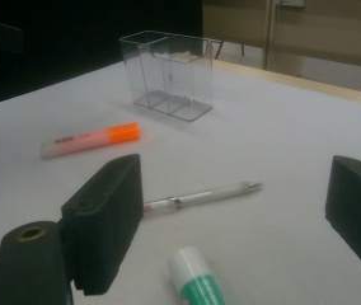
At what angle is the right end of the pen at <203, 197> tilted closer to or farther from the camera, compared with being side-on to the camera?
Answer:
farther by 9 degrees
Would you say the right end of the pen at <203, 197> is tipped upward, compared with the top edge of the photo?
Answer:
yes
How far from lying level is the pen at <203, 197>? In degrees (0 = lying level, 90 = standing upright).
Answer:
0 degrees
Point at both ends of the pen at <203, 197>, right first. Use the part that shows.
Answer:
<262, 184> and <143, 211>
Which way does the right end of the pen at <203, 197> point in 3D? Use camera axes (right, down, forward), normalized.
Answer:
[0.98, -0.18, 0.10]
